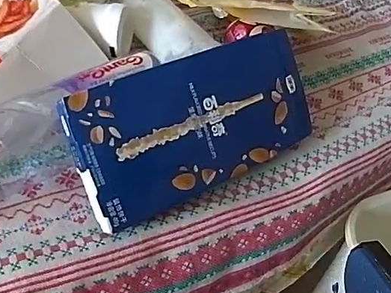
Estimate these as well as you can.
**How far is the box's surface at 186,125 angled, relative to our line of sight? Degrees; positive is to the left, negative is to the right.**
-27

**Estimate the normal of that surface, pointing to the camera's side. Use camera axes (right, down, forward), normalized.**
(0.46, 0.00, -0.89)

